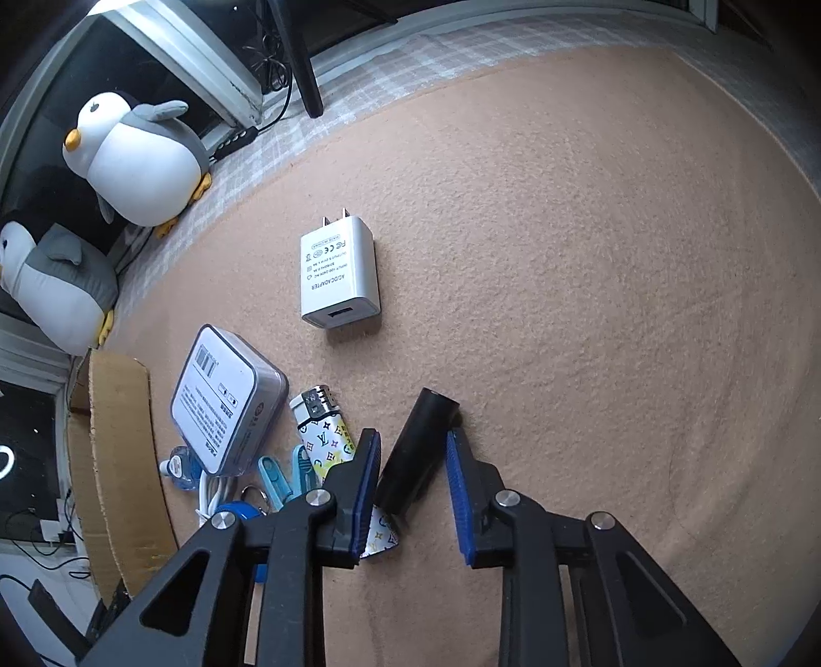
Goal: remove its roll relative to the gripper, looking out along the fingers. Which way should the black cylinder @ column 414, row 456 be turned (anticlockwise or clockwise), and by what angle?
turn it anticlockwise by 24°
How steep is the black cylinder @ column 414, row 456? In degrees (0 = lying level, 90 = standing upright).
2°
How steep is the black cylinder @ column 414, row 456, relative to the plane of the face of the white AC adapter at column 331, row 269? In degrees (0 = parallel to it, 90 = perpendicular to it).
1°
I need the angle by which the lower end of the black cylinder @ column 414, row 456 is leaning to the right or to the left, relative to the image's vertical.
left by 24°
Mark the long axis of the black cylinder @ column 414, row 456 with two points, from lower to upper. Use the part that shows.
column 386, row 518 and column 442, row 394
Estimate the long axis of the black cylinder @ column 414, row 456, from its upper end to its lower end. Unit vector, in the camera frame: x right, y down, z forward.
x=-0.39, y=0.91, z=-0.10
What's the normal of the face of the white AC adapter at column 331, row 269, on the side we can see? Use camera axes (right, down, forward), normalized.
x=-0.31, y=-0.25, z=-0.92
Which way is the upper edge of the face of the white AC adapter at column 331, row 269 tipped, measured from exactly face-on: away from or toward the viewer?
away
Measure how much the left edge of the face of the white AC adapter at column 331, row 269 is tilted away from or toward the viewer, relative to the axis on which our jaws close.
away by 18°
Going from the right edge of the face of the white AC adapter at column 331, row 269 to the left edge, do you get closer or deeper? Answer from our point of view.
deeper
